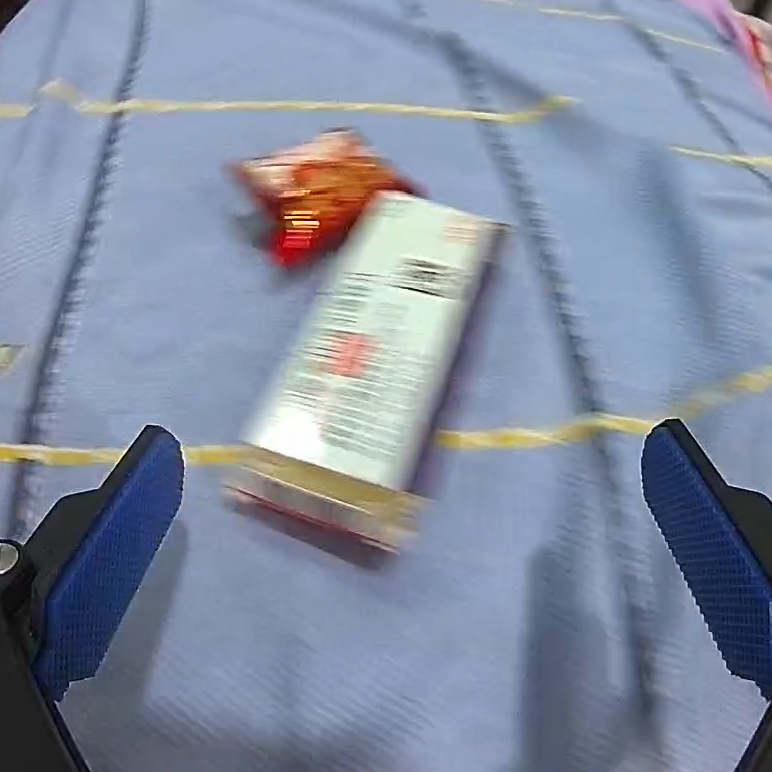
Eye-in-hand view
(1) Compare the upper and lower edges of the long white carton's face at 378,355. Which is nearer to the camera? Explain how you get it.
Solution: Normal (right, down, forward): x=0.08, y=-0.55, z=-0.83
Result: lower
